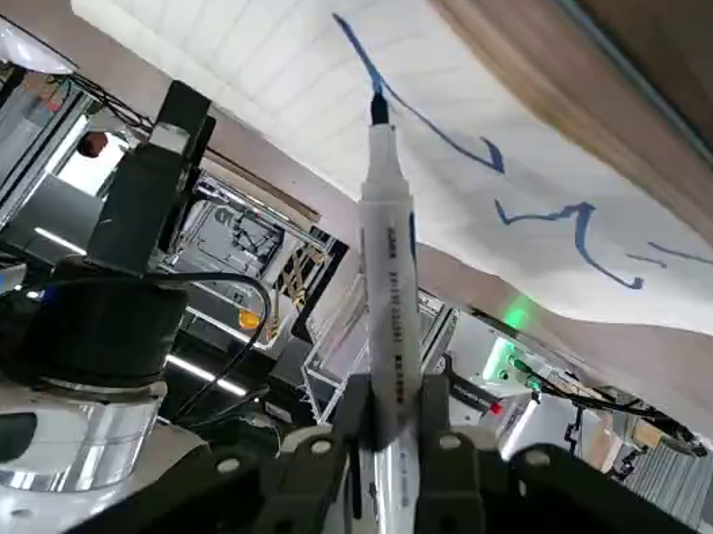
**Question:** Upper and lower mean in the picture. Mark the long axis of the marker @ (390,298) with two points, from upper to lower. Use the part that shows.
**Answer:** (379,91) and (404,532)

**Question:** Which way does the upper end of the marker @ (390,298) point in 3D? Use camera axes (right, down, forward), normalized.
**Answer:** x=-0.07, y=-0.97, z=-0.22

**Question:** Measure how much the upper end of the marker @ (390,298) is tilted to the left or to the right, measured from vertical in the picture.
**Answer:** 3° to the left.

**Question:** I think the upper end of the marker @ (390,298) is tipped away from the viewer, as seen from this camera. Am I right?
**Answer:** No.

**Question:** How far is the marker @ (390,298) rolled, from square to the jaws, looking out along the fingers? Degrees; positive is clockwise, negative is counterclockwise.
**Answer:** -2

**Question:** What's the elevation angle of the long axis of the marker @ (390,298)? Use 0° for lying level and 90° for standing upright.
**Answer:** 53°.

